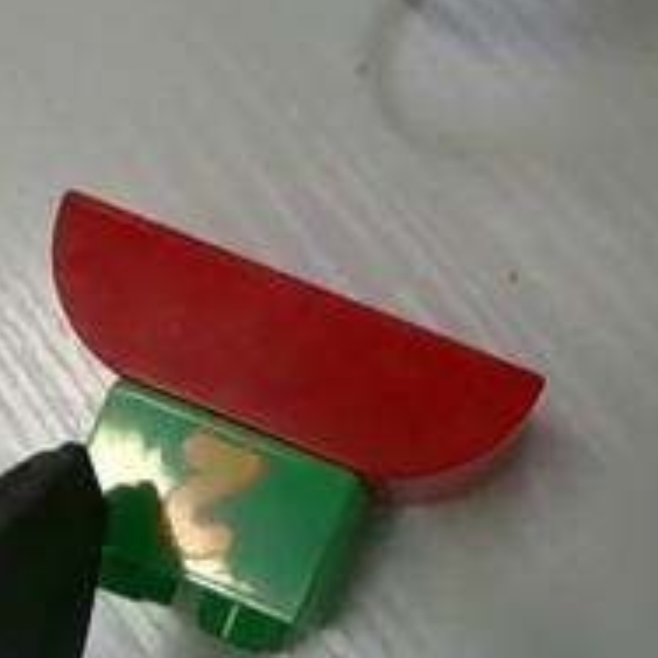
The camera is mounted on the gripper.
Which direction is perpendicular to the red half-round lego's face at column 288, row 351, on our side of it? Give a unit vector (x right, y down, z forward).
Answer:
x=-0.07, y=-0.22, z=-0.97
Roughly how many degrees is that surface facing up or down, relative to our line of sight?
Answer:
Up by 12°
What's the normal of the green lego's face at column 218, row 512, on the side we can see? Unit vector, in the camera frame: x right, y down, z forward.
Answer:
x=-0.07, y=-0.23, z=-0.97
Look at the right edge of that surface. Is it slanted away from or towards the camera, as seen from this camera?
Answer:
Towards the camera
